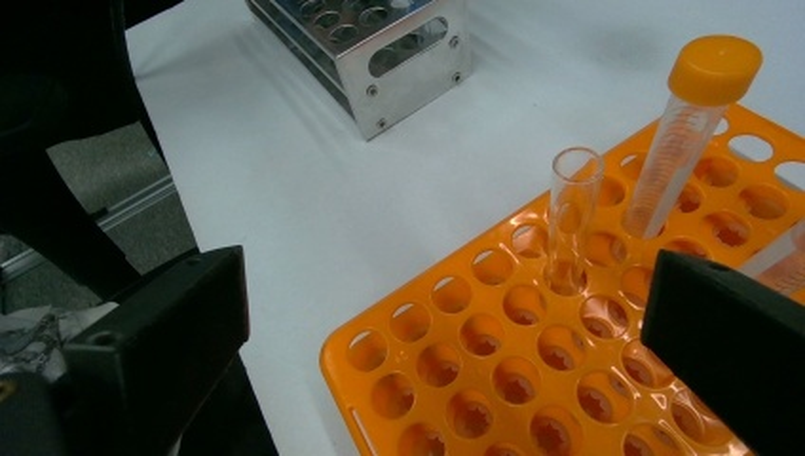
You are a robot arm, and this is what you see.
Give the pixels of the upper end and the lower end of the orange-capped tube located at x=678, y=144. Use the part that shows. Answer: x=729, y=36 and x=635, y=236
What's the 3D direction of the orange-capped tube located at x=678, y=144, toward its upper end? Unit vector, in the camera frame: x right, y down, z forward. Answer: (-0.20, -0.56, -0.81)
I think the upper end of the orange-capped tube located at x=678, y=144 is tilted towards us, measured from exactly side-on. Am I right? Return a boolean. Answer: True
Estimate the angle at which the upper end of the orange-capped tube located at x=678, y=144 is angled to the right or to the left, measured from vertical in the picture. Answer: 25 degrees right
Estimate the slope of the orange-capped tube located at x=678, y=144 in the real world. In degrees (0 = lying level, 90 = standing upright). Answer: 87 degrees
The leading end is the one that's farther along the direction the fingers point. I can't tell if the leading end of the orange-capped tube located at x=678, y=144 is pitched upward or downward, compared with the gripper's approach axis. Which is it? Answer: Down
